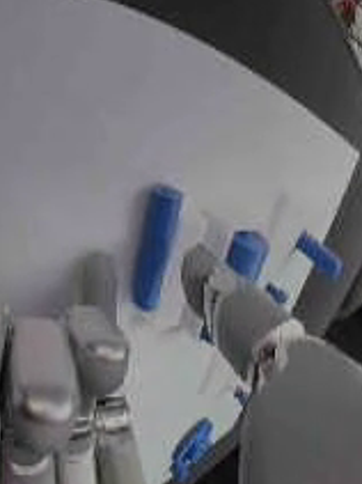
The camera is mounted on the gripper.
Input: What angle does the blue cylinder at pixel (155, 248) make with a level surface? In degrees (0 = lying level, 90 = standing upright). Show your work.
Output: Ends: upper (169, 186); lower (141, 309)
Axis, lower to upper (right, down, forward): (0.28, -0.88, -0.38)
Up: (0.66, 0.46, -0.59)
Result: 0°.
